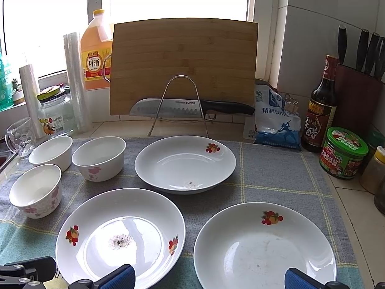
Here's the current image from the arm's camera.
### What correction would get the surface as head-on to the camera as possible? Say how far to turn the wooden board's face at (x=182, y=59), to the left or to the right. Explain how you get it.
Normal (right, down, forward): (-0.05, 0.17, -0.98)
Result: turn it to the right by 6°

